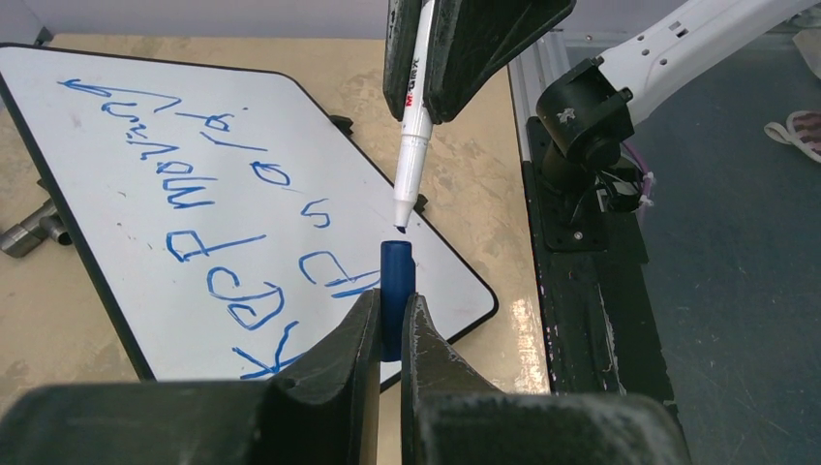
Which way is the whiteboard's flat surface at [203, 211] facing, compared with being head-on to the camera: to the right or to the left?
Right

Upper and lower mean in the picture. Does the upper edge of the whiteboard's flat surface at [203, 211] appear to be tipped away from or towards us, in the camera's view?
Away

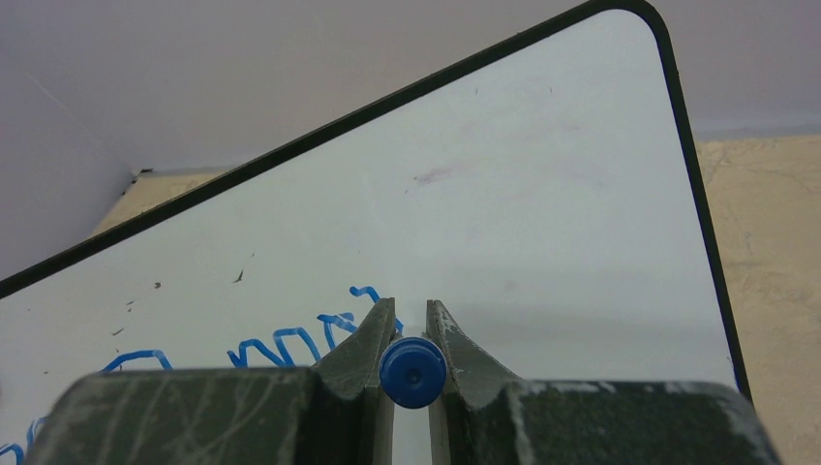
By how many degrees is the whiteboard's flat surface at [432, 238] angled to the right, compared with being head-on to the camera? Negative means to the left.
7

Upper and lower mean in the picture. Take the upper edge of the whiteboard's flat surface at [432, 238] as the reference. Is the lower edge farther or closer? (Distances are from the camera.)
Farther

